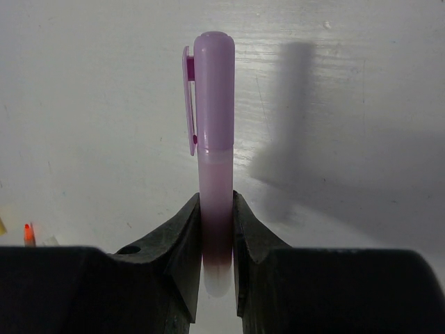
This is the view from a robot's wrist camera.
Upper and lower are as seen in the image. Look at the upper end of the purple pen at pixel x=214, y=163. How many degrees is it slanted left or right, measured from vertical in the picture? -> 2° left.
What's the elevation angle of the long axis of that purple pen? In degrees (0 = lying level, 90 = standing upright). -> 4°.
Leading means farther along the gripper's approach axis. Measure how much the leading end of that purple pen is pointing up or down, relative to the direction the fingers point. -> 66° up.
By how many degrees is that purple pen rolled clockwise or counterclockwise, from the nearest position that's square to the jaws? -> 0°.
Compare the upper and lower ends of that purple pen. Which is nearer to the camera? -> The upper end.
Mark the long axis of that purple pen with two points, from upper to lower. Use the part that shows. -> x=210, y=32 and x=218, y=294
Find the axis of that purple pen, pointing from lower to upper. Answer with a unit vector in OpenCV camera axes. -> (-0.02, -0.90, -0.44)
